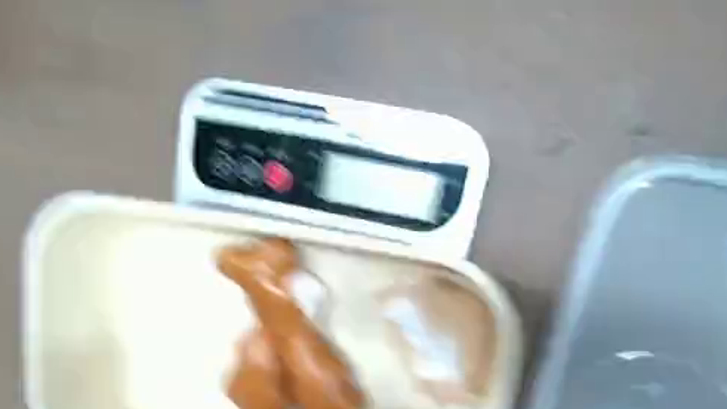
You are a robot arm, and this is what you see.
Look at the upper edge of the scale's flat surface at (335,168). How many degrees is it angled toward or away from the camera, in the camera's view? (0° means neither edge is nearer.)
5 degrees away
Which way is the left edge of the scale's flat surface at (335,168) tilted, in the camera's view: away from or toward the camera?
away
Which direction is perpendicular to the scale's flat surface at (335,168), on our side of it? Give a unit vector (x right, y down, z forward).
[-0.21, -0.03, -0.98]
